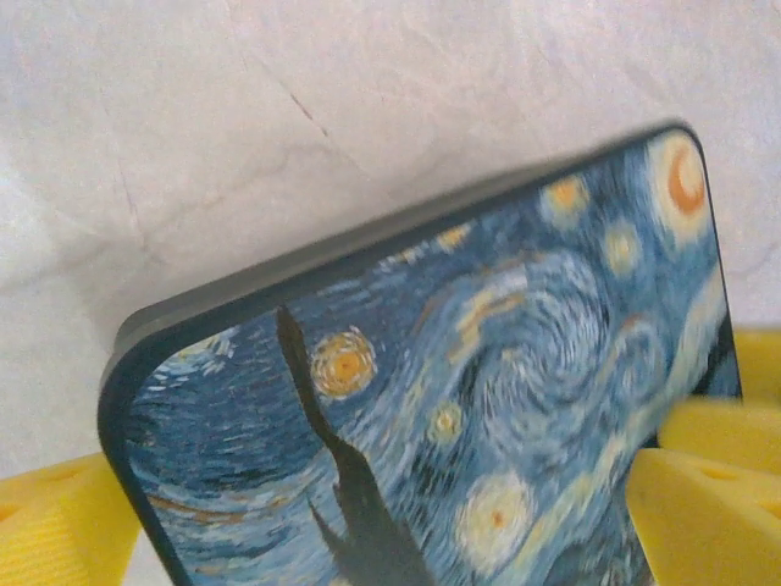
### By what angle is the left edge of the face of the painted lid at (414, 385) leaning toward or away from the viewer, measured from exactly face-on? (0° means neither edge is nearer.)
34° toward

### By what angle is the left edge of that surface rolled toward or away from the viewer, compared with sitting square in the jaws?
29° toward

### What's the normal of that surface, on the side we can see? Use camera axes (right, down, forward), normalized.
[0.50, 0.05, -0.86]

